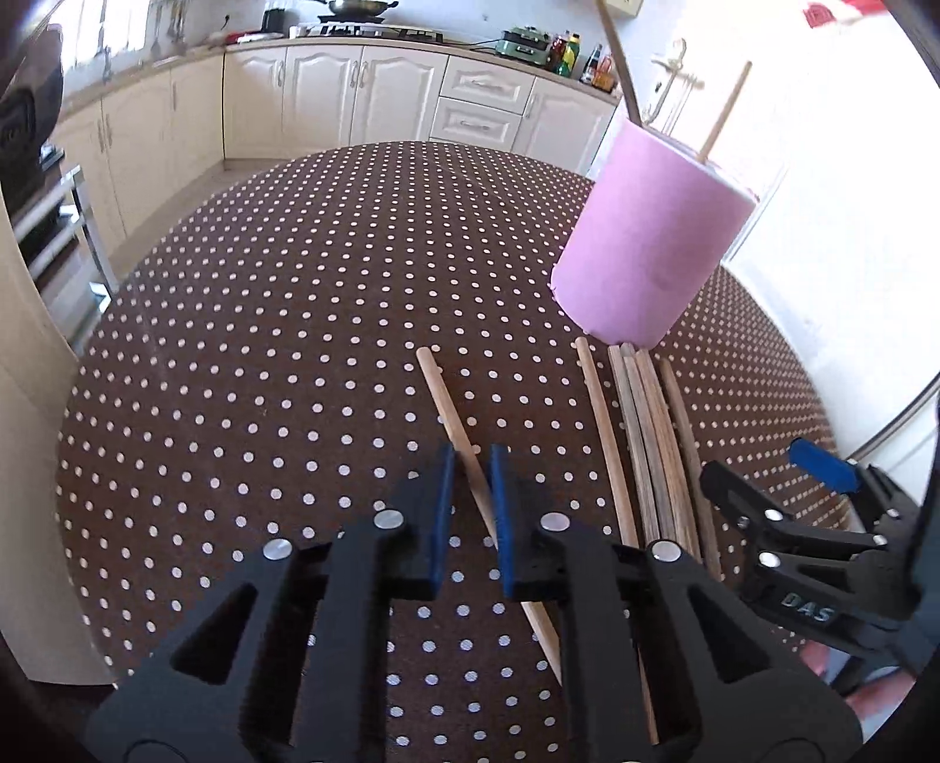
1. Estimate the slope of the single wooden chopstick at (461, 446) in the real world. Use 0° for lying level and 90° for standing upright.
2 degrees
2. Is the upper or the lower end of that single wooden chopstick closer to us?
lower
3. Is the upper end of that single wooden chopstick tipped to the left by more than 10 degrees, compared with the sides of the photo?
yes
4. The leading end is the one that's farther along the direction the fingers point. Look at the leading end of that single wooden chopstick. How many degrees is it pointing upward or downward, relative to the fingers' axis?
43 degrees up
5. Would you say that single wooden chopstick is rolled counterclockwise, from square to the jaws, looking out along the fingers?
yes
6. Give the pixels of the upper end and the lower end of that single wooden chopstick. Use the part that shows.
(422, 346) and (502, 544)
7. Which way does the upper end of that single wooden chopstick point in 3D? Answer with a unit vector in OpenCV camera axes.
[-0.36, -0.82, 0.45]
